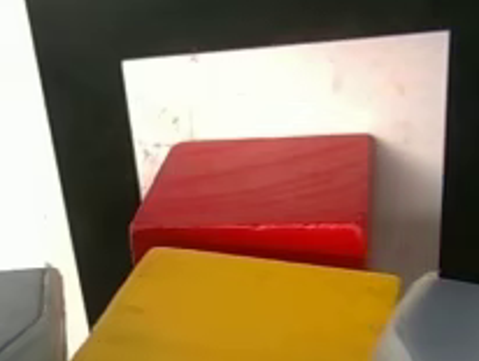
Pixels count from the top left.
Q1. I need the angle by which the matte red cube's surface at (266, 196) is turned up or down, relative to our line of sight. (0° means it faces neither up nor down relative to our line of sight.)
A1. 64° up.

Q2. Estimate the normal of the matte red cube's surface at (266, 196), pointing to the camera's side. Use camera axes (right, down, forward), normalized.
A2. [-0.07, -0.91, -0.42]

